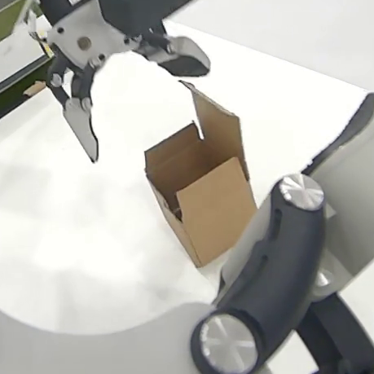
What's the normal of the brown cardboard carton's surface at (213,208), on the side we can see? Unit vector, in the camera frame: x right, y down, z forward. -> x=0.48, y=0.58, z=-0.66
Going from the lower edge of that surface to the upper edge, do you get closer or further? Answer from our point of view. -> closer
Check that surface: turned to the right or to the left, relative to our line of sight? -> right
